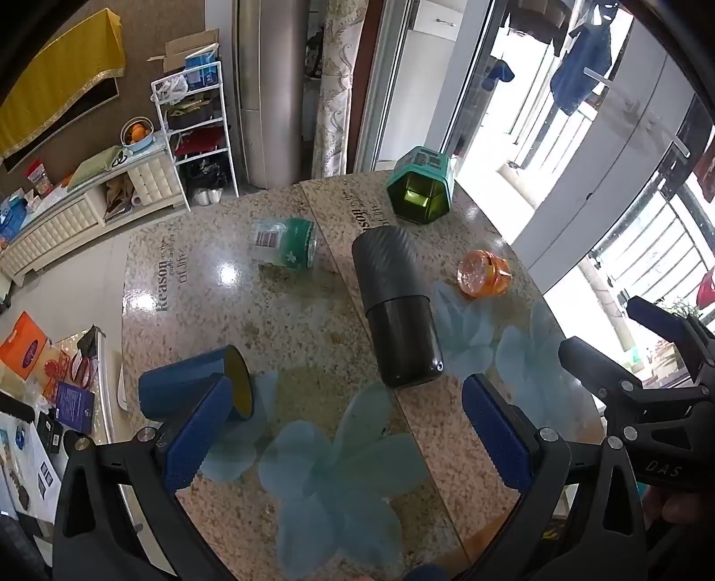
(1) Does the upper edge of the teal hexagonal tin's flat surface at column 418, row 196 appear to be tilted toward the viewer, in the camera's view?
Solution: yes
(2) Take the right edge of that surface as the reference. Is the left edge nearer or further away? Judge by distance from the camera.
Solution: further away
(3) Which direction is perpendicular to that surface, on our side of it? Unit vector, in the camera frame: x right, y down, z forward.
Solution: [-0.34, 0.78, -0.52]
